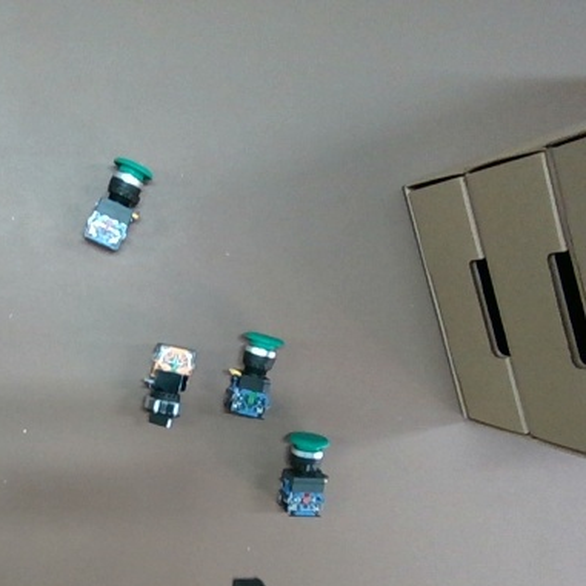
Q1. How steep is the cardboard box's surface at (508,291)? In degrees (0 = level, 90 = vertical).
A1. 89 degrees

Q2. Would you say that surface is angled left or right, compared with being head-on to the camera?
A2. left

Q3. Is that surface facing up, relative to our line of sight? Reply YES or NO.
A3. NO

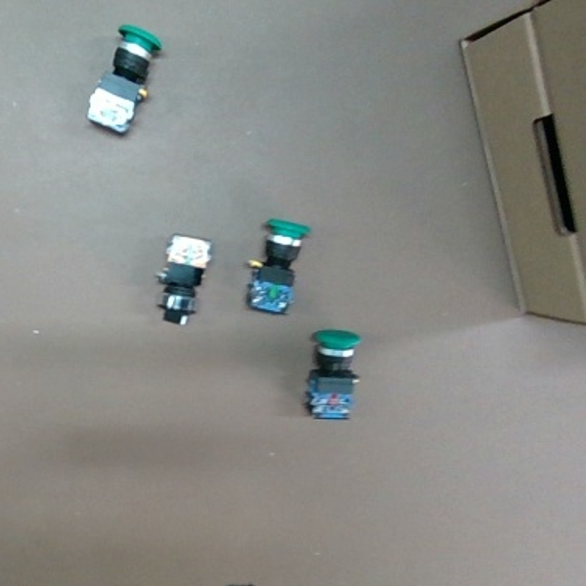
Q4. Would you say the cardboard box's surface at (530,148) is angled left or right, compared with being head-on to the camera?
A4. left

